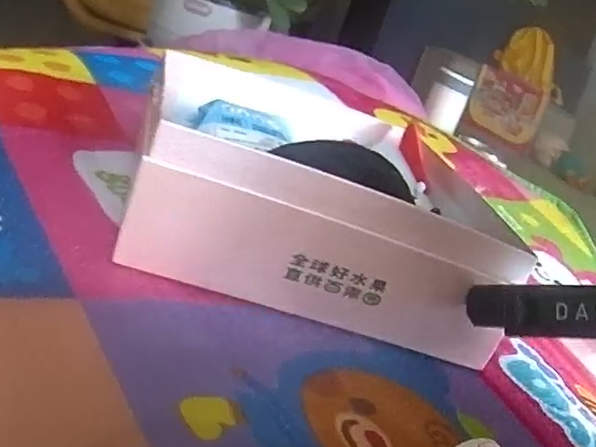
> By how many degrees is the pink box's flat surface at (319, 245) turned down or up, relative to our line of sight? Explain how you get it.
Normal (right, down, forward): (0.14, 0.43, -0.89)
Result: 28 degrees down.
